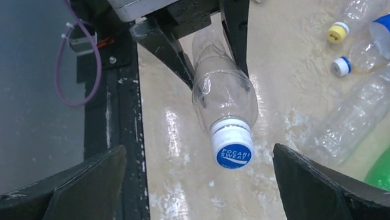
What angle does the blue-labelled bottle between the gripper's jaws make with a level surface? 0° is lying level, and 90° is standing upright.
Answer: 19°
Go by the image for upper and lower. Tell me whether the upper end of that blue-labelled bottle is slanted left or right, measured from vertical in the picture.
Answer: left
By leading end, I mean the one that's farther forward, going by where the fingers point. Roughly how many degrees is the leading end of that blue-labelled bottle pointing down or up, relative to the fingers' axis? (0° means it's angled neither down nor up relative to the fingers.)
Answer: 1° up
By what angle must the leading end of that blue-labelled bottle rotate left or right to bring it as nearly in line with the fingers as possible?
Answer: turn it 7° right
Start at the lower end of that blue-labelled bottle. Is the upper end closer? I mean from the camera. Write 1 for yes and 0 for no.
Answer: 0
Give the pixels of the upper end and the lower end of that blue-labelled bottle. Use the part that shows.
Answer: column 204, row 27 and column 239, row 167
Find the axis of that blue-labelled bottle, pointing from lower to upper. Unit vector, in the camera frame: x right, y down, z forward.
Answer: x=-0.11, y=-0.75, z=0.66
